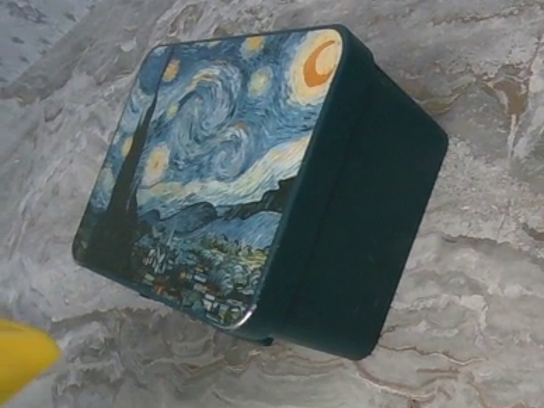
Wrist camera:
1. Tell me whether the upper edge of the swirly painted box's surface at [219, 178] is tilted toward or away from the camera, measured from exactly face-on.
Away
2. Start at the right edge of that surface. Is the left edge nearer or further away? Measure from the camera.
Further away
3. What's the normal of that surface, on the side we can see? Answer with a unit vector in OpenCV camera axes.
x=-0.74, y=-0.37, z=-0.56
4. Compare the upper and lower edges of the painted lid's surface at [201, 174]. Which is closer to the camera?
Lower
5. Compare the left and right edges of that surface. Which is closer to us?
Right
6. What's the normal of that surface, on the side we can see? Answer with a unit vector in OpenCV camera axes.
x=-0.74, y=-0.37, z=-0.56
